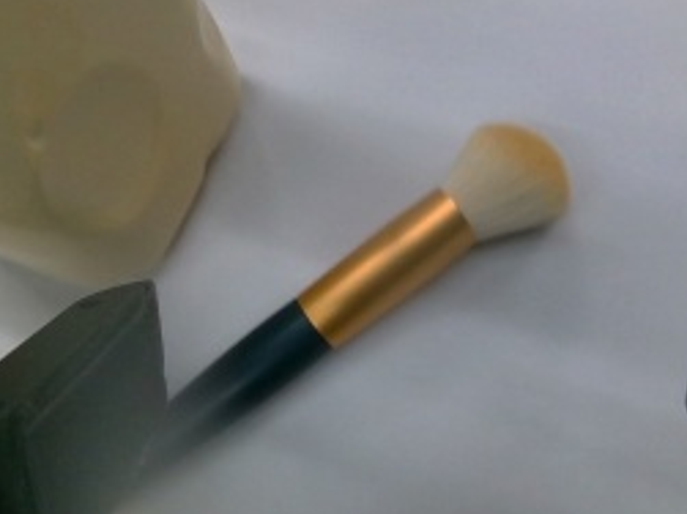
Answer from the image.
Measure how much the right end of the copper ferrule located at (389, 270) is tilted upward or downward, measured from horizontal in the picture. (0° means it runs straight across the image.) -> Up by 38 deg.
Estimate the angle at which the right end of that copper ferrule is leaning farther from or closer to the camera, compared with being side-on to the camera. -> Closer by 1 deg.
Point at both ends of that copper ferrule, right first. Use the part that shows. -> (462, 213) and (316, 327)
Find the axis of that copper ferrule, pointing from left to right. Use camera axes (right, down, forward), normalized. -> (0.79, -0.61, -0.06)
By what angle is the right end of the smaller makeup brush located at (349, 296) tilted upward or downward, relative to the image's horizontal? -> Up by 37 deg.
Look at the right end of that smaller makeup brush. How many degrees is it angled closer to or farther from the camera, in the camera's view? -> Closer by 5 deg.
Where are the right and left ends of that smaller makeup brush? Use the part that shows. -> (551, 145) and (137, 454)
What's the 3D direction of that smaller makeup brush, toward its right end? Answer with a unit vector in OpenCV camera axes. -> (0.80, -0.60, -0.04)
